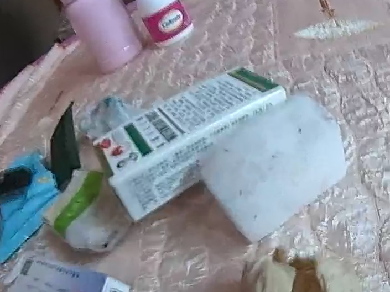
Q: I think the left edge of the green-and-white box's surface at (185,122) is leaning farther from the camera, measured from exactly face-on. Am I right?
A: Yes
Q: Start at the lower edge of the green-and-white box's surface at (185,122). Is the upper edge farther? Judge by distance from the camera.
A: Yes
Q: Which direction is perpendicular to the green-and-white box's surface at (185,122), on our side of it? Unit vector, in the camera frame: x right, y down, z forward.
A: x=-0.28, y=-0.78, z=-0.56
